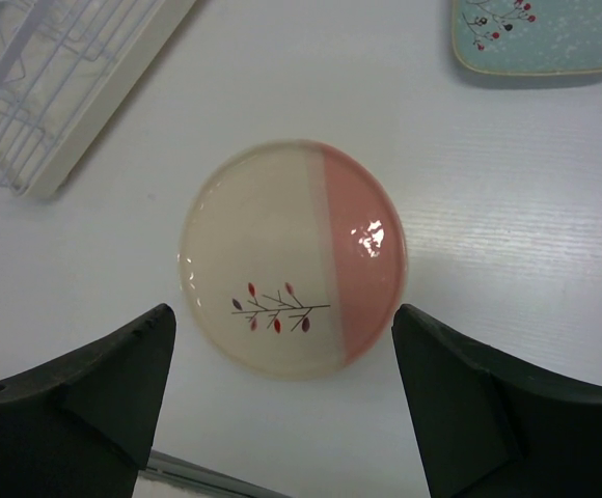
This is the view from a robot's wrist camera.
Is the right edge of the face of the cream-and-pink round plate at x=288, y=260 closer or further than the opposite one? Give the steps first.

Normal (right, down, forward): x=-0.31, y=-0.02, z=-0.95
Result: closer

